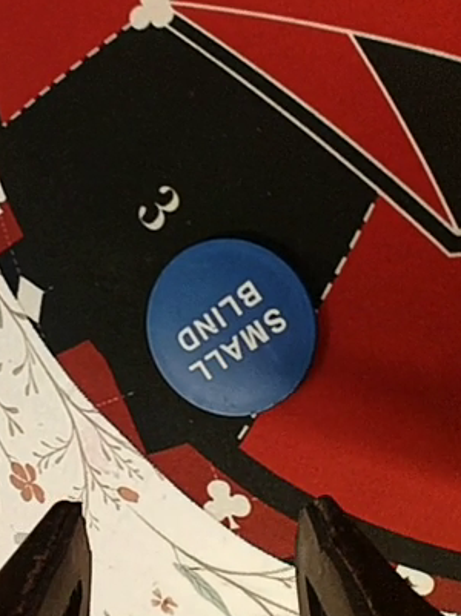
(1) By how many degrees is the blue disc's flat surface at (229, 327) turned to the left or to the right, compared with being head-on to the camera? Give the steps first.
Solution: Normal (right, down, forward): x=-0.33, y=0.07, z=-0.94
Result: 20° left
